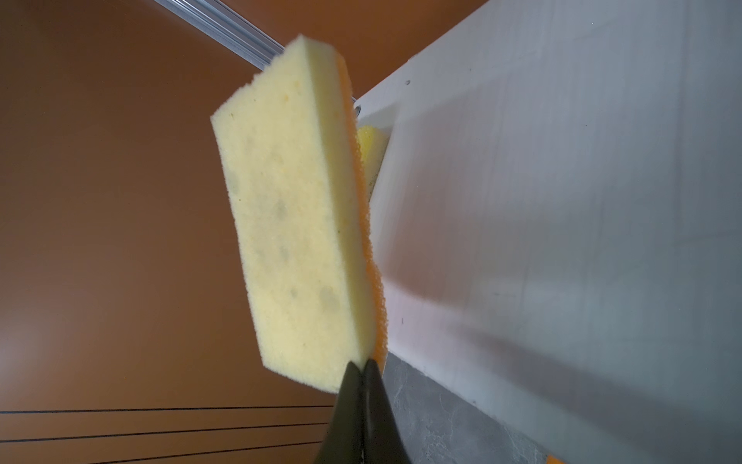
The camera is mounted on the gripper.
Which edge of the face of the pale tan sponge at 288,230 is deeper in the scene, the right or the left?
Left
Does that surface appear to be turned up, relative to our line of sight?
No
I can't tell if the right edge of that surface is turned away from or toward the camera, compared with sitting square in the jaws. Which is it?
Toward
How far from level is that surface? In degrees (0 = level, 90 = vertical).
32 degrees
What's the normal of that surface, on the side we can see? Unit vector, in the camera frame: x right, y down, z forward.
x=-0.63, y=0.20, z=-0.75
